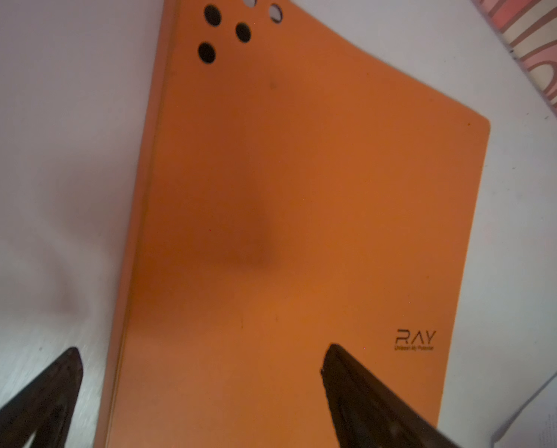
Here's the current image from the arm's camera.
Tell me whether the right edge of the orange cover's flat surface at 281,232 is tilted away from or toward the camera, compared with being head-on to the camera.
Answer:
away from the camera
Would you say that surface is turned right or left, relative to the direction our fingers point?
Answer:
right
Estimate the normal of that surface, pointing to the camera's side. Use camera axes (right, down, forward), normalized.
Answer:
x=0.57, y=0.09, z=-0.82
